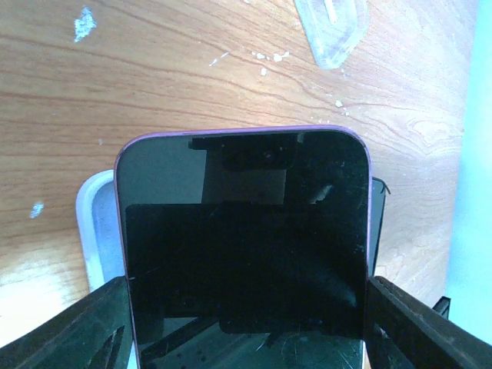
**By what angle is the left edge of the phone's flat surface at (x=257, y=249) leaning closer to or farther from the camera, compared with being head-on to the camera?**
3° closer

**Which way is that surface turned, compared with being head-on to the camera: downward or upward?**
down

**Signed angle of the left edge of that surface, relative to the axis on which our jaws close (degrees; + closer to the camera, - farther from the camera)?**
1

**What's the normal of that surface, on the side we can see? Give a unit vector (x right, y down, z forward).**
(0.02, 0.13, -0.99)

